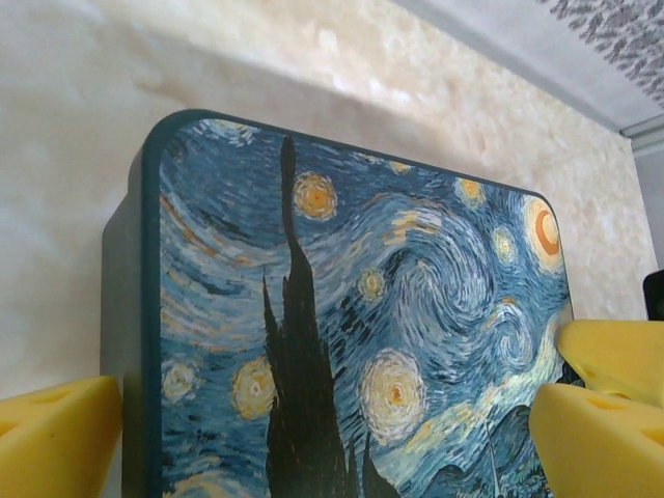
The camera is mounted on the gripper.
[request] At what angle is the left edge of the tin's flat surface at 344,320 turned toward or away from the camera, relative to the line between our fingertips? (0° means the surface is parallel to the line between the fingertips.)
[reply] Toward by 35°.
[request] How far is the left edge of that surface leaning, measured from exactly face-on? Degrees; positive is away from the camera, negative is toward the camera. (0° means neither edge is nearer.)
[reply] -38
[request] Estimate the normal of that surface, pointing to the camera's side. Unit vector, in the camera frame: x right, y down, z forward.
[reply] x=0.58, y=-0.18, z=-0.79
